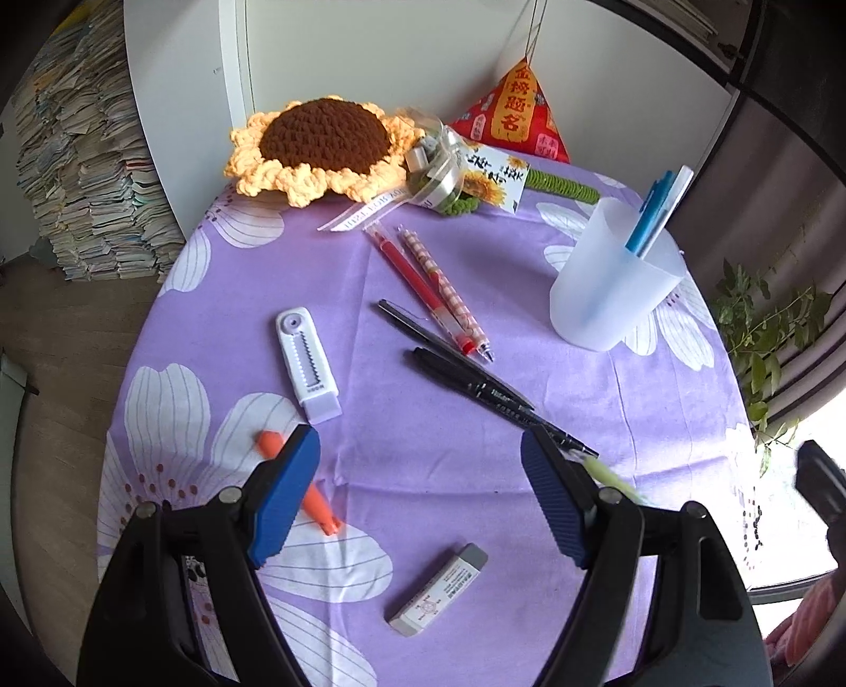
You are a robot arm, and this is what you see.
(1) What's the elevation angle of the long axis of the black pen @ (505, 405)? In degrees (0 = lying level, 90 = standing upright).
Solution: 0 degrees
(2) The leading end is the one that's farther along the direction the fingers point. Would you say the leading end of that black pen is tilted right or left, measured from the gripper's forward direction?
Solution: Left
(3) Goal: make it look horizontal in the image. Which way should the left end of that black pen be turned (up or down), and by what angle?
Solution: Turn it 29 degrees down
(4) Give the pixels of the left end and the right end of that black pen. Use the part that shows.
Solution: (412, 353) and (597, 456)
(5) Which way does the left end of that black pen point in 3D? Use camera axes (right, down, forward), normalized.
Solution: x=-0.86, y=-0.48, z=0.17
